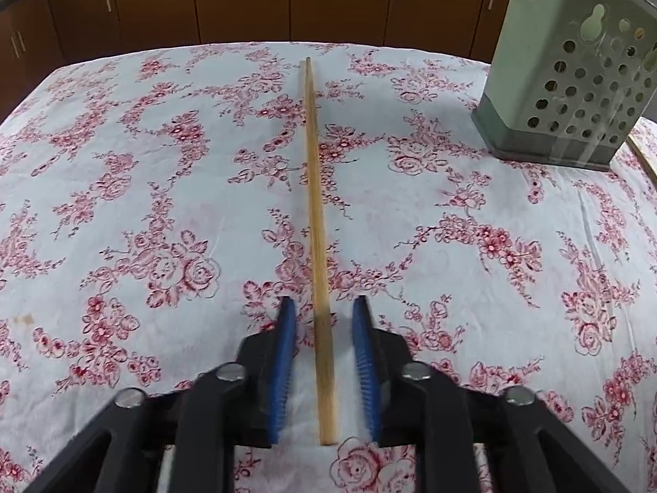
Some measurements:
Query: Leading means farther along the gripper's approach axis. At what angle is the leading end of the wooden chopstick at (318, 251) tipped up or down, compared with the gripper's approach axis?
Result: up by 37°
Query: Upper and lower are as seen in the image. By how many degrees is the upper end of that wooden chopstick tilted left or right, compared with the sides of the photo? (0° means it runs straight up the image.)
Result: left by 3°
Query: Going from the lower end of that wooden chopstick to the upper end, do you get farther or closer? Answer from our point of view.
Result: farther
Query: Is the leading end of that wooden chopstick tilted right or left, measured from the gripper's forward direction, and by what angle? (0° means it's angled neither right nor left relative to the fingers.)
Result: left by 4°
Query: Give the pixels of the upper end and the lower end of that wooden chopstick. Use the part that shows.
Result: (308, 57) and (329, 445)
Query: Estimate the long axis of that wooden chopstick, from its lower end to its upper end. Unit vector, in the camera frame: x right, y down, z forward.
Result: [-0.06, -0.83, 0.56]
